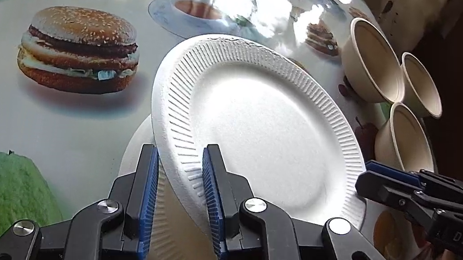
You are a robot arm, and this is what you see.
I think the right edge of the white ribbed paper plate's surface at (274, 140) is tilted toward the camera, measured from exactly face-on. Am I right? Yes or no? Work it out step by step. Normal (right, down, forward): [0.52, -0.42, -0.74]
Result: no
